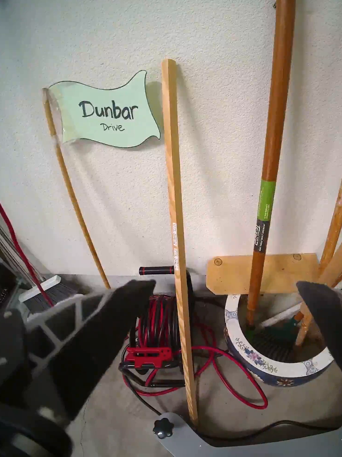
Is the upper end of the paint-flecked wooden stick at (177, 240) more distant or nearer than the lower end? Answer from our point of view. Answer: Nearer
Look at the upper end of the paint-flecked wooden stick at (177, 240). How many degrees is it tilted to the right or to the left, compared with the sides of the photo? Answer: Left by 4 degrees
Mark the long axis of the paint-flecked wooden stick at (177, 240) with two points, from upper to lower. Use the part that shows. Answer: (169, 59) and (196, 425)
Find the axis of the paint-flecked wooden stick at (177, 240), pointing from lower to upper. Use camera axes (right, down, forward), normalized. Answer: x=-0.07, y=-0.96, z=-0.28
